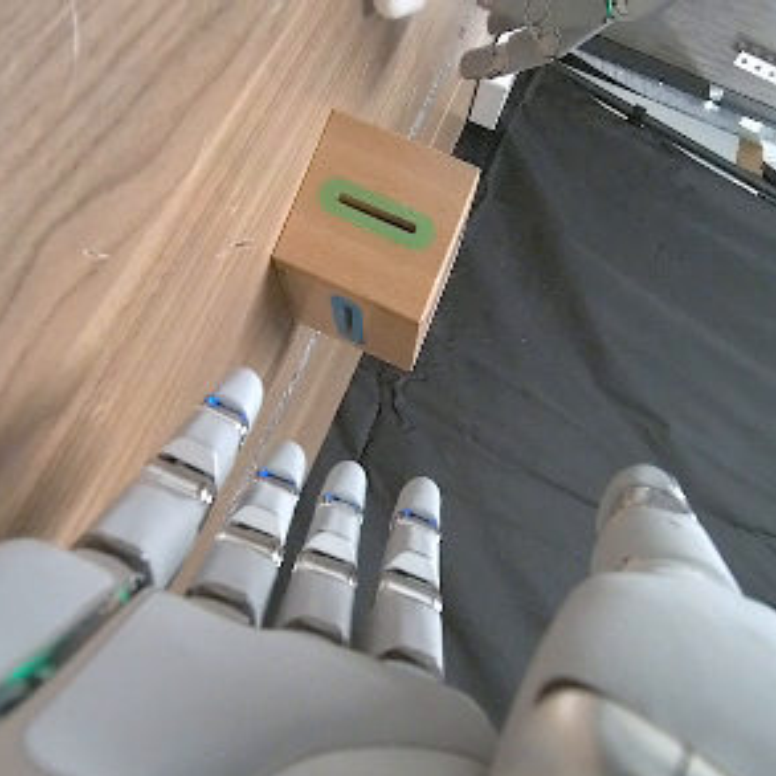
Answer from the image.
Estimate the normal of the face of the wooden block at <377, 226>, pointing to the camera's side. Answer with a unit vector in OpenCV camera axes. (0.03, -0.30, -0.96)
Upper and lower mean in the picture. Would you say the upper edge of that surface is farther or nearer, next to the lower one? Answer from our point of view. farther
